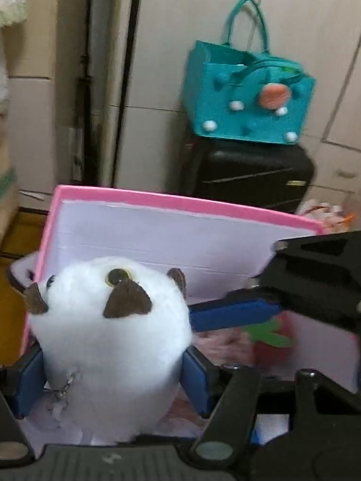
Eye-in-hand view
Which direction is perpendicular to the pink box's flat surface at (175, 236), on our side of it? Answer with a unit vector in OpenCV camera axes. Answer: (0.09, 0.68, -0.73)
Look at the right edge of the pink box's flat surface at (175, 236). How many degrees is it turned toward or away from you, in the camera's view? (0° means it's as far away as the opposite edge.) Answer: 7 degrees away
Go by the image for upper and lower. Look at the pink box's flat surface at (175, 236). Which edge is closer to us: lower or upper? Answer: upper
